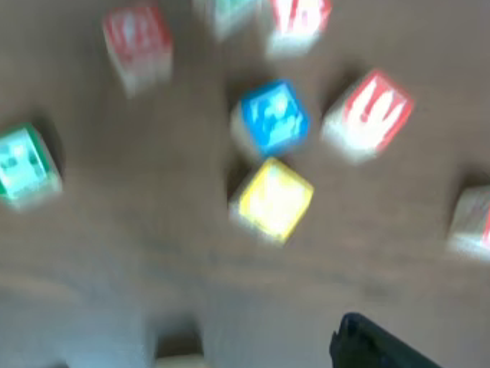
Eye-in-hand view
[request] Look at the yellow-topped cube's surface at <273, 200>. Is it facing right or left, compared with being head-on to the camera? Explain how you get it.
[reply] Normal (right, down, forward): [0.21, -0.09, -0.97]
Result: Right.
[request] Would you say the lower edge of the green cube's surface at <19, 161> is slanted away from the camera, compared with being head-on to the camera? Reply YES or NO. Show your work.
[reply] Normal (right, down, forward): [0.23, -0.10, -0.97]
Result: NO
